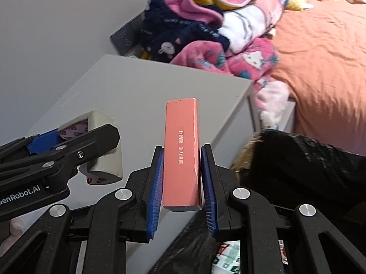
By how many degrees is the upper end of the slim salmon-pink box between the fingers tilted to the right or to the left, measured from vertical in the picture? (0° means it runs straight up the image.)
1 deg to the right.
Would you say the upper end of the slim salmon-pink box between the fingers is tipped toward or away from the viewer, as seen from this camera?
Away from the viewer.
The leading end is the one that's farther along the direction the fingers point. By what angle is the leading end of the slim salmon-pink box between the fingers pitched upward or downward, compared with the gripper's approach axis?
39 deg upward.
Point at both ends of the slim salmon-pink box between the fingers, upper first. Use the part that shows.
[181, 98] and [180, 211]
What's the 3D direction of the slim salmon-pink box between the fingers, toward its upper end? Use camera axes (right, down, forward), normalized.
(0.01, -0.90, 0.44)
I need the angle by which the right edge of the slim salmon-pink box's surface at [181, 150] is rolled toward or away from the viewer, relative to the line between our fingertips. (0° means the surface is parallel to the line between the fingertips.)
11 deg toward the viewer.
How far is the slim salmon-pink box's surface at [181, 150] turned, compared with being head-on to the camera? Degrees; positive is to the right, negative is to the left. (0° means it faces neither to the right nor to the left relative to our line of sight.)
-13
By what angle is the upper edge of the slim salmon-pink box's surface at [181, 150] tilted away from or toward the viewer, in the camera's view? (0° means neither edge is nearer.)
23 deg away from the viewer.
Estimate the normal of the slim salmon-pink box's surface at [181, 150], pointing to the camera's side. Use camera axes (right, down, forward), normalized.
(-0.20, -0.43, -0.88)
